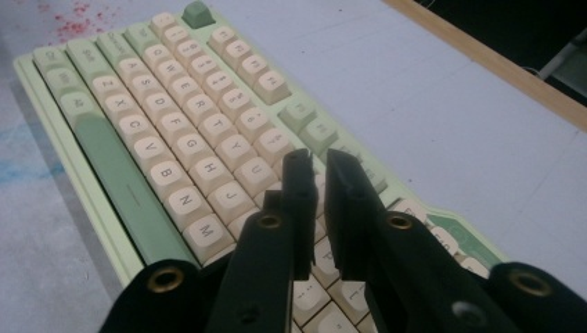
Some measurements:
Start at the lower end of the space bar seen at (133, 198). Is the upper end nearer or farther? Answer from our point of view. farther
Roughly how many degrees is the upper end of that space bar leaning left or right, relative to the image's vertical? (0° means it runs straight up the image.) left by 31 degrees
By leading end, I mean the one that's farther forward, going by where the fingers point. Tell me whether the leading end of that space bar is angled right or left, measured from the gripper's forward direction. left
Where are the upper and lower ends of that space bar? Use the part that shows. (83, 115) and (179, 274)
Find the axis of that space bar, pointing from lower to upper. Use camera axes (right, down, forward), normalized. [-0.64, -0.68, 0.37]
